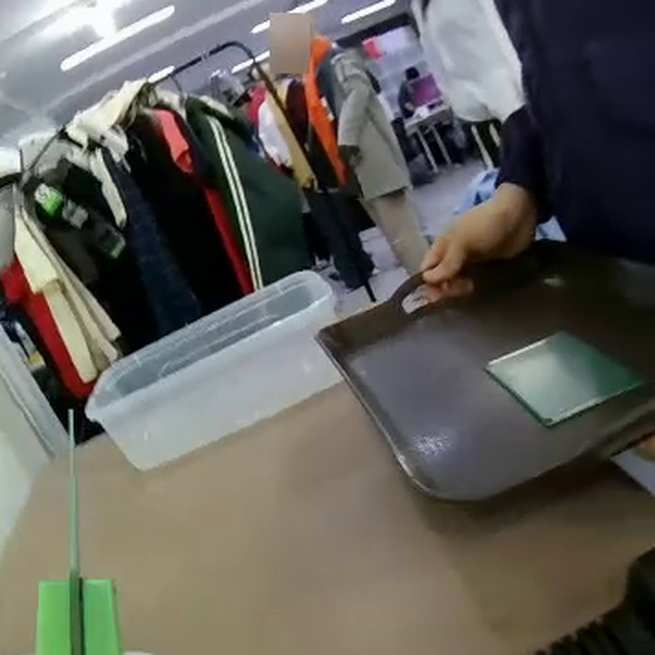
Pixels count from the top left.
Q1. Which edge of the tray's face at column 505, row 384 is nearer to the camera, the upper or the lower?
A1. The lower edge.

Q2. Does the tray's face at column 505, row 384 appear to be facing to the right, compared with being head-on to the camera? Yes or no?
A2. No.

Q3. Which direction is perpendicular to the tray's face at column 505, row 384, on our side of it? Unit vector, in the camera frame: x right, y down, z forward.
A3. x=-0.40, y=-0.86, z=-0.31

